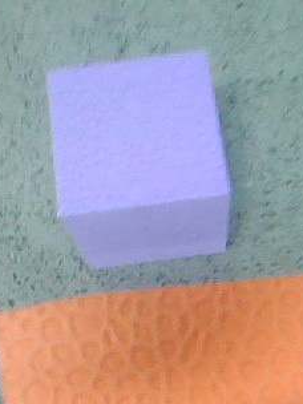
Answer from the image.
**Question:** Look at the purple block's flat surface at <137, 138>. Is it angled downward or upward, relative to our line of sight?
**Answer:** up

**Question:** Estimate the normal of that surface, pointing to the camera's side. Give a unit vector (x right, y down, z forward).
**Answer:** [-0.09, -0.44, -0.89]

